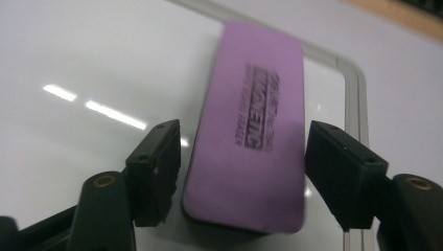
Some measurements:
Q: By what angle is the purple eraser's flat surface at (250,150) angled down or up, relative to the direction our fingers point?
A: 44 deg up
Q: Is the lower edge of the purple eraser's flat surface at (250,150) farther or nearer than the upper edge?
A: nearer
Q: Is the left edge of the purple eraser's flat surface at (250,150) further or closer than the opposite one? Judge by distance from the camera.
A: closer
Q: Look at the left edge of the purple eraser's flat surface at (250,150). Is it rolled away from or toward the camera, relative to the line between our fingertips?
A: toward
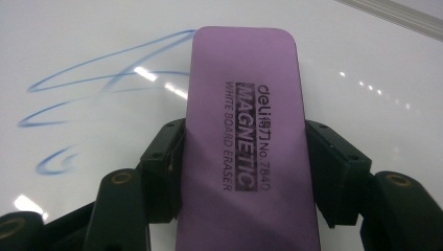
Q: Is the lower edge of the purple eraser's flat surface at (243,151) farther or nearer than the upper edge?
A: nearer
